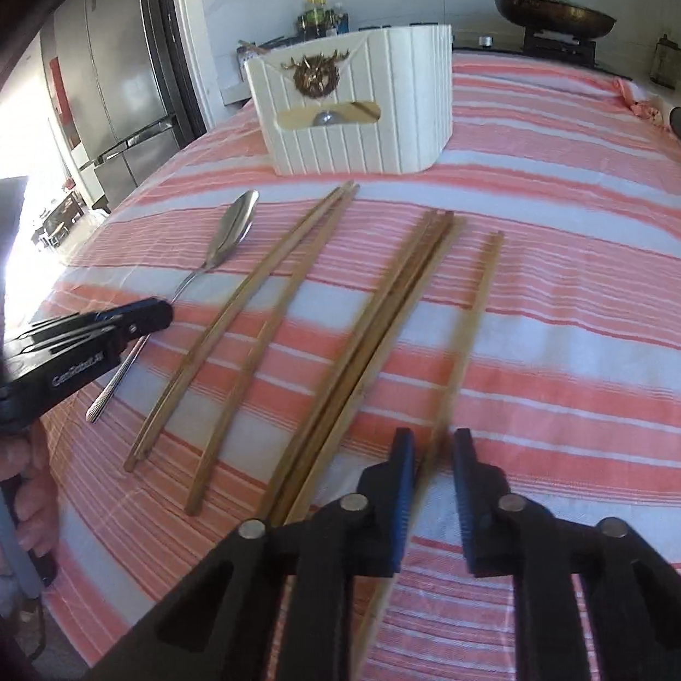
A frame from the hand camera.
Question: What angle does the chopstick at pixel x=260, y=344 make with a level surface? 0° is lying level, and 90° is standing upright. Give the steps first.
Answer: Ends: upper x=359, y=187; lower x=191, y=515
Axis, lower to upper (right, down, forward): (0.34, -0.81, 0.48)
Up: (-0.26, -0.56, -0.79)
Result: 1 deg.

